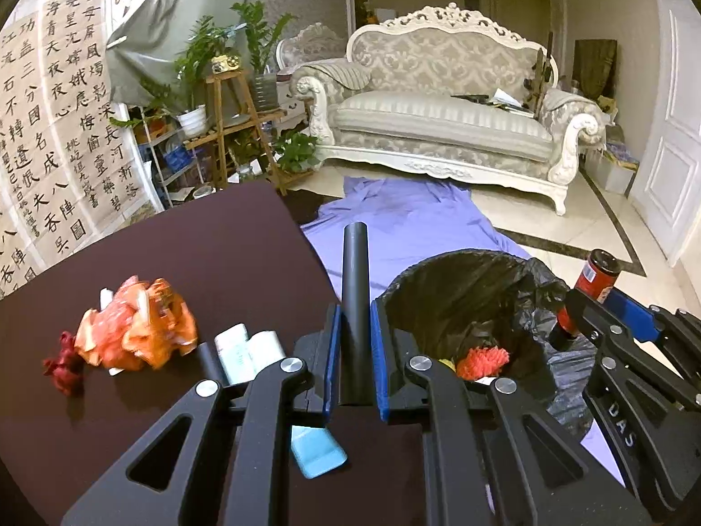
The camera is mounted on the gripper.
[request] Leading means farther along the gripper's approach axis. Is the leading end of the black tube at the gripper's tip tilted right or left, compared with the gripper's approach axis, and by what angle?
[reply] 0 degrees
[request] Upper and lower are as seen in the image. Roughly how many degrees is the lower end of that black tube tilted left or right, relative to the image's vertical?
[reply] 0 degrees
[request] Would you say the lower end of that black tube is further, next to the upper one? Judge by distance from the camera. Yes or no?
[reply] no
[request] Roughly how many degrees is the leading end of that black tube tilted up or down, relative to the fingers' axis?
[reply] 33 degrees up
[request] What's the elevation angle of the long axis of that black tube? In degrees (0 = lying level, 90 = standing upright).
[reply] 8 degrees
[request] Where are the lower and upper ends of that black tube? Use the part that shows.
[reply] [356, 404] and [356, 222]
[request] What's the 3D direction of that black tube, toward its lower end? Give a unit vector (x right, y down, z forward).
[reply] [-0.01, 0.79, -0.61]
